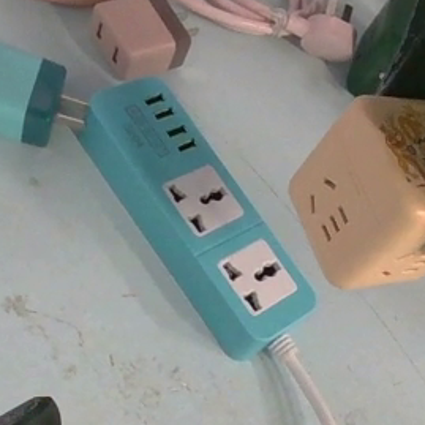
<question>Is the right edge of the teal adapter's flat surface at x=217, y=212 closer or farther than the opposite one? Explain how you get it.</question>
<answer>Normal (right, down, forward): (0.34, -0.49, -0.80)
Result: Farther.</answer>
